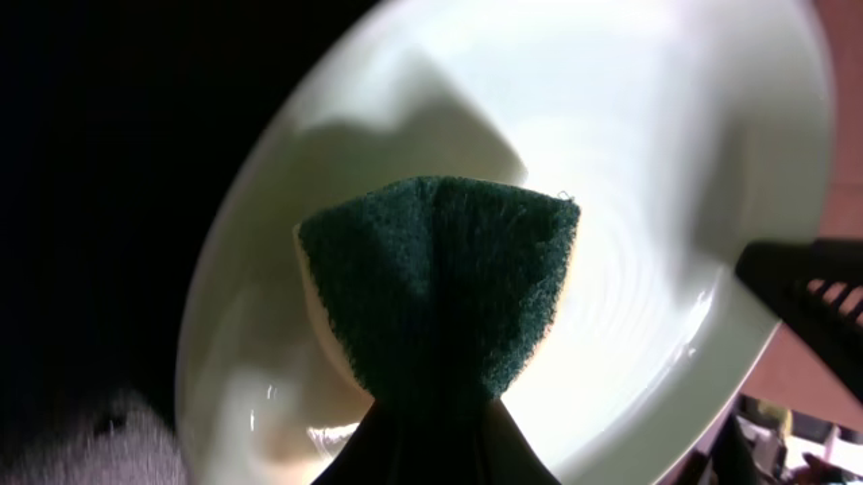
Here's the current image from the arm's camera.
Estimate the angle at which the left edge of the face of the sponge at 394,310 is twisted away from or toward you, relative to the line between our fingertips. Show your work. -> Normal (right, down, forward): x=-0.02, y=-0.12, z=-0.99
Line between the fingertips: x=1.00, y=0.01, z=-0.01
Result: 1 deg away from me
